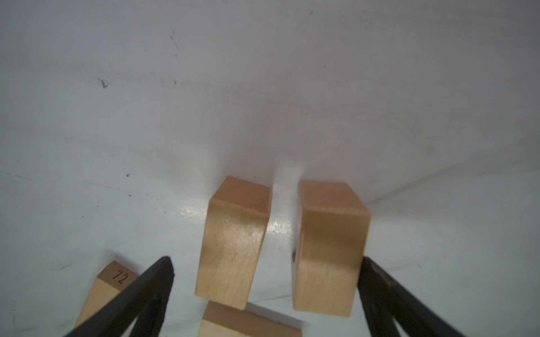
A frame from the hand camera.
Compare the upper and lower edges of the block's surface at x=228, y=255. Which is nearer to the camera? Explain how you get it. Normal (right, down, forward): (-0.07, 0.32, -0.94)
Result: upper
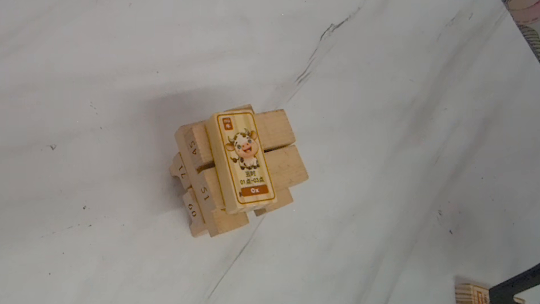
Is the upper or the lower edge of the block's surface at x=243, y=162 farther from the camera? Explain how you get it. Normal (right, down, forward): (0.51, -0.38, -0.77)
Result: upper
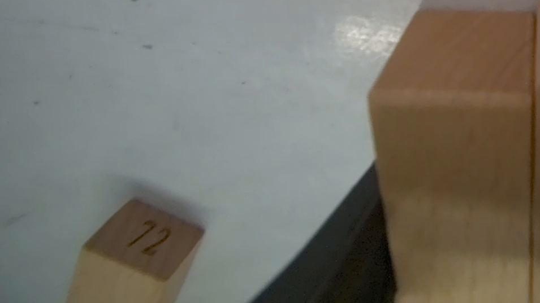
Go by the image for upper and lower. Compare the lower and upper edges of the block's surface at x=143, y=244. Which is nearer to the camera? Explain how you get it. Normal (right, down, forward): (0.19, -0.49, -0.85)
Result: lower
